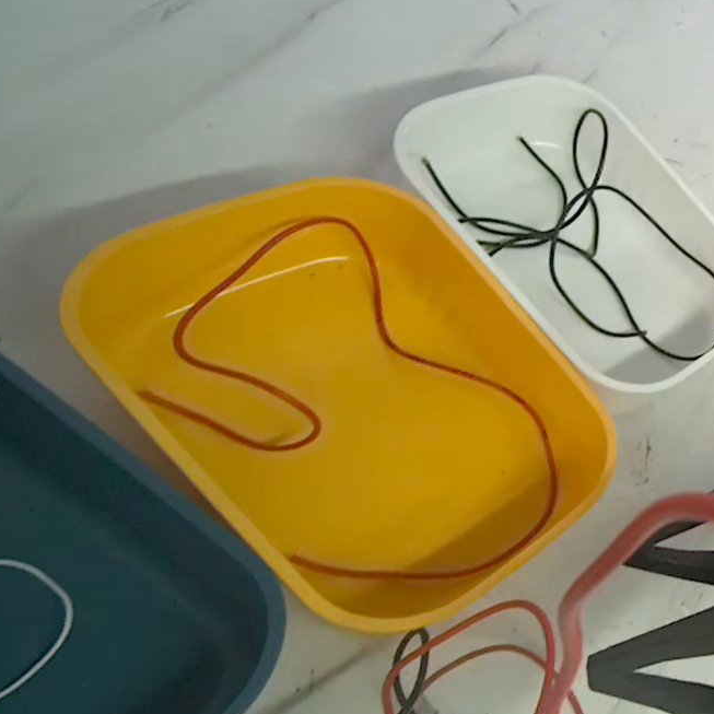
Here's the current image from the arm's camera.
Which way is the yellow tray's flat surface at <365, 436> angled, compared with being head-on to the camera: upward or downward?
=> upward
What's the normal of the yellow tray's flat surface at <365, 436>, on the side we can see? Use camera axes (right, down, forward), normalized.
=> [0.08, -0.45, -0.89]
